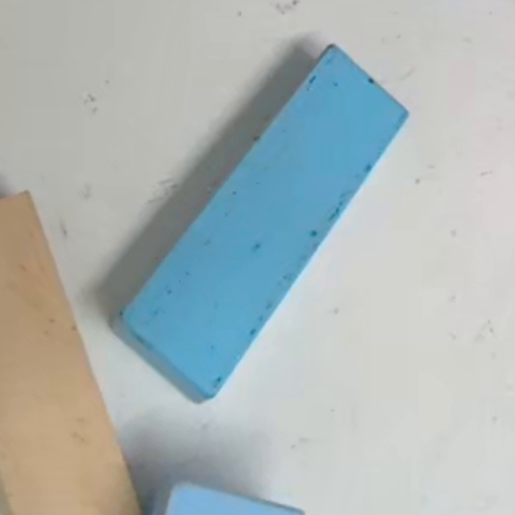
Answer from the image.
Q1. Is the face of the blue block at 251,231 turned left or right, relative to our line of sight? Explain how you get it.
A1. Normal (right, down, forward): x=0.25, y=-0.21, z=-0.95
Result: right

